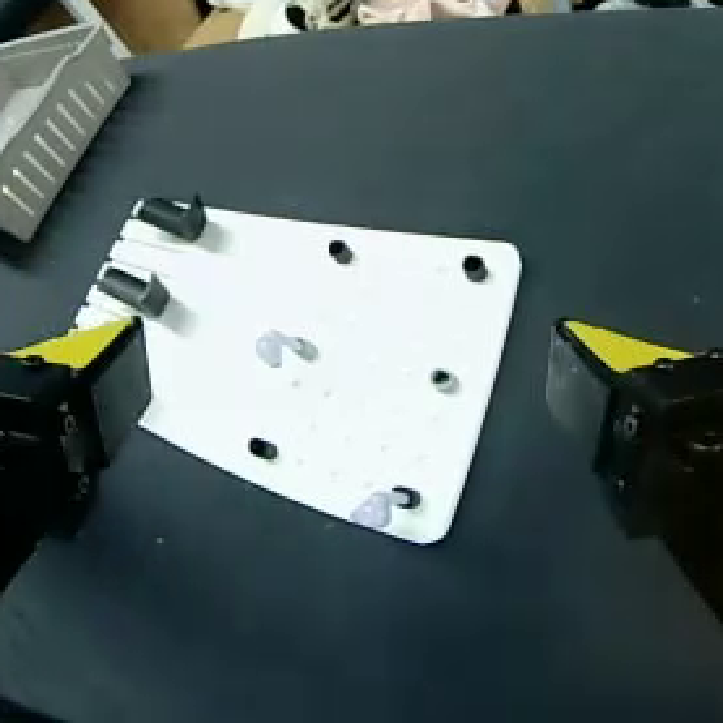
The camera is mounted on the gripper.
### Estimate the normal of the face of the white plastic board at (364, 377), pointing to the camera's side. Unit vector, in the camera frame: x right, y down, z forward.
(-0.37, -0.28, -0.88)

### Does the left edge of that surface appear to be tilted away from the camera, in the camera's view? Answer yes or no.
yes

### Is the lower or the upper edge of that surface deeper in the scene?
upper

